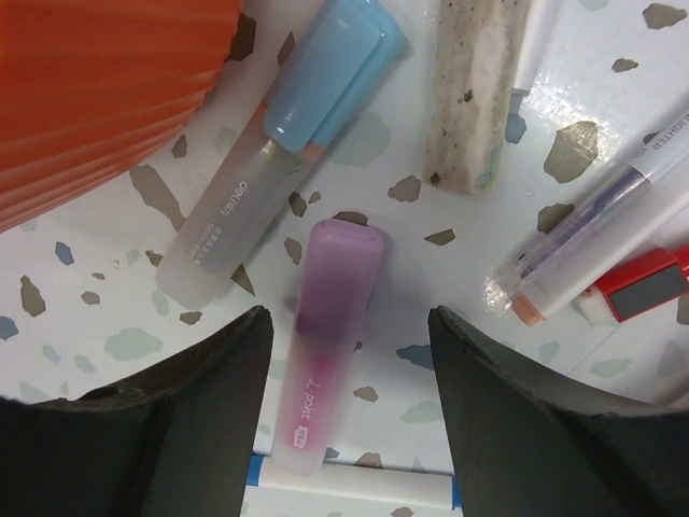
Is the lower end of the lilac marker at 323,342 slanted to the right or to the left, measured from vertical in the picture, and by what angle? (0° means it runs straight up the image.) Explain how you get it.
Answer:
Ends: lower 292,473; upper 351,223
Result: Left by 13°
